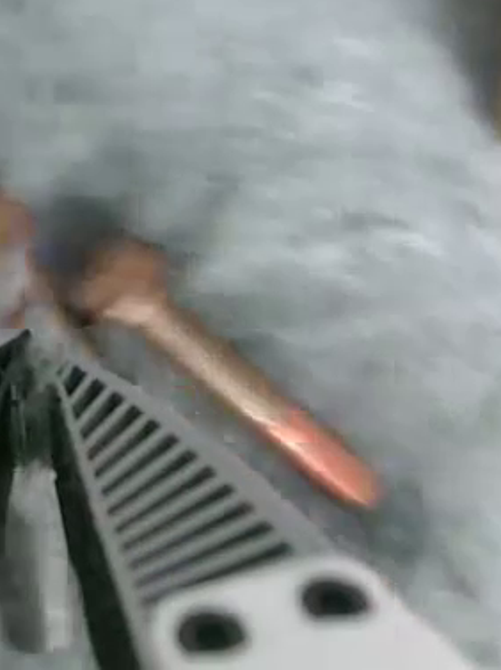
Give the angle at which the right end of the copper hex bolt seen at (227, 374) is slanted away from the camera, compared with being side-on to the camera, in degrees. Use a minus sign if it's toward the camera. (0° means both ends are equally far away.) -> 27
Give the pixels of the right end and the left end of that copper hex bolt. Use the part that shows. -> (376, 501) and (95, 261)
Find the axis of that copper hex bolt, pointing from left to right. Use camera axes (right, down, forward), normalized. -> (0.68, 0.60, 0.43)
